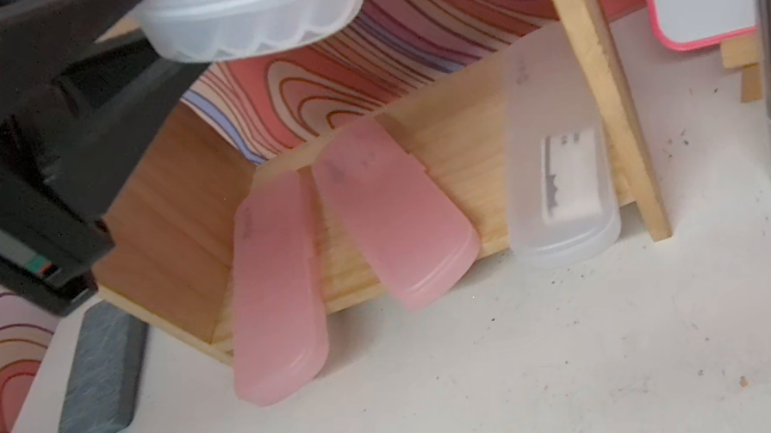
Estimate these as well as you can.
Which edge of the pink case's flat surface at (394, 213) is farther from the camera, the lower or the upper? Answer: the upper edge
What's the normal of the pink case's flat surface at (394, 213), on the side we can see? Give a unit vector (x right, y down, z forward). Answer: [-0.57, -0.55, -0.61]
